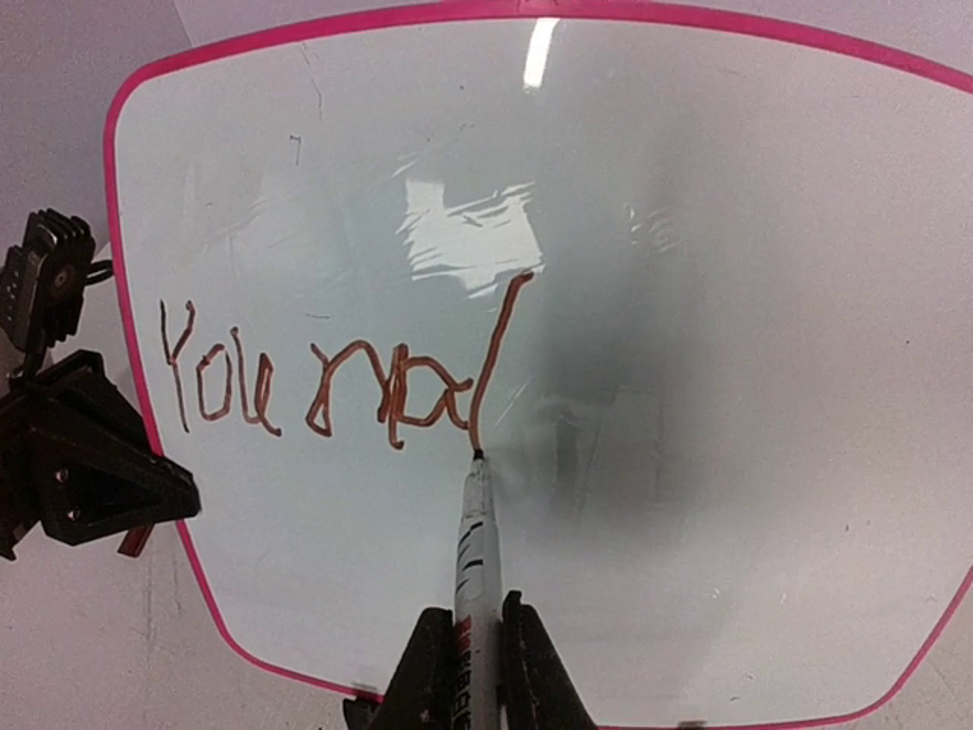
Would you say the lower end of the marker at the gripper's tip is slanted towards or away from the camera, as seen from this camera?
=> Towards.
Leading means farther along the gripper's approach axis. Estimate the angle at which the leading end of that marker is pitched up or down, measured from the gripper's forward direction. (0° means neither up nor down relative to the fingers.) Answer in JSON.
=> {"direction": "down", "degrees": 16}
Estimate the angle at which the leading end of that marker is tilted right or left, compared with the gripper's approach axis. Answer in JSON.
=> {"direction": "none", "degrees": 0}
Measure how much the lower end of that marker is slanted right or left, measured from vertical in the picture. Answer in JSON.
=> {"direction": "none", "degrees": 0}
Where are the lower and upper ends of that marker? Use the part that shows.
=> <480, 729> and <478, 449>
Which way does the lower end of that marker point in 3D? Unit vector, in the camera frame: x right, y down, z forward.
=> [0.02, 0.18, -0.98]
